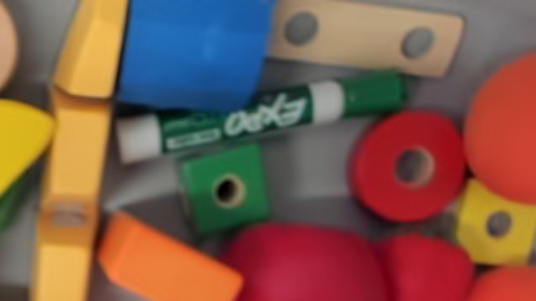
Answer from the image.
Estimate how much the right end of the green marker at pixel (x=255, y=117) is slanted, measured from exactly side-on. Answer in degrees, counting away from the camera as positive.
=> 13
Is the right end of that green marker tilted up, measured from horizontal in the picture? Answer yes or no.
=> yes
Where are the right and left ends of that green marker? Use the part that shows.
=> (x=404, y=86) and (x=119, y=146)
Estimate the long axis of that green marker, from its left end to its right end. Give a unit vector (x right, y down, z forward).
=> [0.96, -0.16, 0.23]
